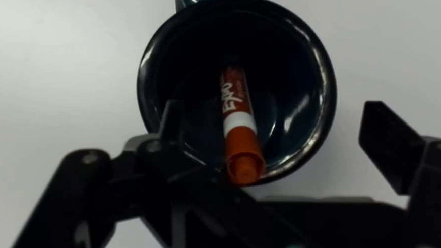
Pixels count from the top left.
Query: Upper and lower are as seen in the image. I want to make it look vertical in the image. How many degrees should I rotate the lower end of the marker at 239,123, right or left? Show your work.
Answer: Ends: lower 248,184; upper 230,64
Result: turn it left by 9°
